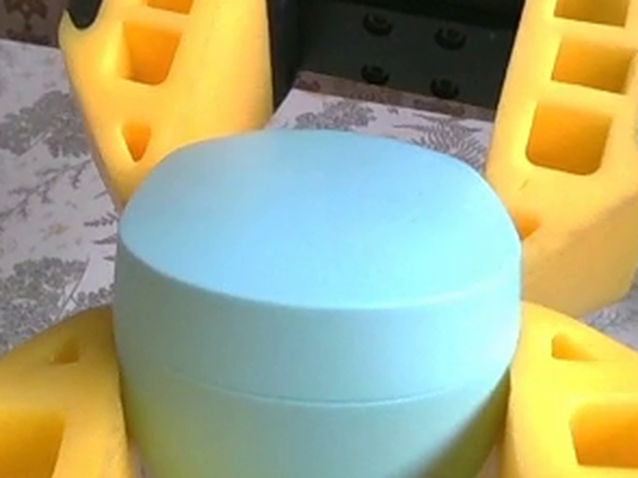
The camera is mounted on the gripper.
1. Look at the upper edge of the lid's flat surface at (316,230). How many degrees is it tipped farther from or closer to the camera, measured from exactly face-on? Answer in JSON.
{"direction": "farther", "degrees": 60}
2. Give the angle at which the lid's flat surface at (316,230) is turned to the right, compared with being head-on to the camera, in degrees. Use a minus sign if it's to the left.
4
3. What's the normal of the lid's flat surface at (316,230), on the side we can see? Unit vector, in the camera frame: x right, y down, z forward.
(0.04, -0.86, -0.51)
